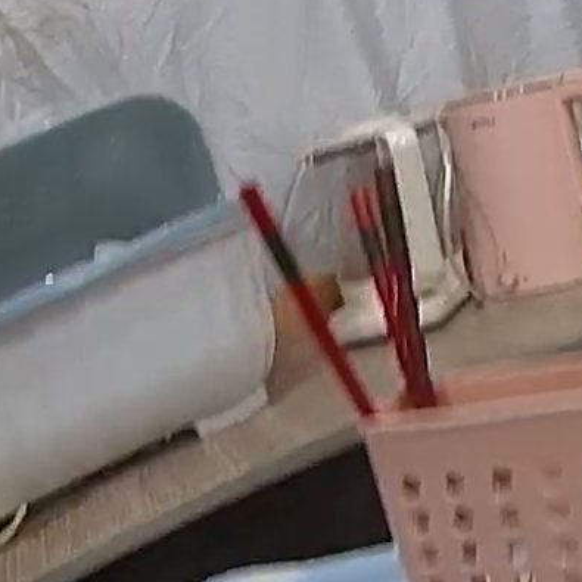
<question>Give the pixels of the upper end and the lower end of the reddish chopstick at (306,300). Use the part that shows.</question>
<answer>(245,184) and (369,418)</answer>
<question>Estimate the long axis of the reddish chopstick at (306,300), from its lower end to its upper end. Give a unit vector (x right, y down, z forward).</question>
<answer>(-0.48, -0.86, -0.16)</answer>
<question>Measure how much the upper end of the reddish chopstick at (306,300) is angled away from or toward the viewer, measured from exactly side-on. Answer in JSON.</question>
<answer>{"direction": "toward", "degrees": 11}</answer>
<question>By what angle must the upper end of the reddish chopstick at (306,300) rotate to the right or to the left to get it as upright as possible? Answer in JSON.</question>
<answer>{"turn": "right", "degrees": 10}</answer>
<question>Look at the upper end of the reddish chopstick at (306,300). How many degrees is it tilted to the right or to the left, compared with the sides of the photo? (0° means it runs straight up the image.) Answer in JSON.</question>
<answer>{"direction": "left", "degrees": 28}</answer>
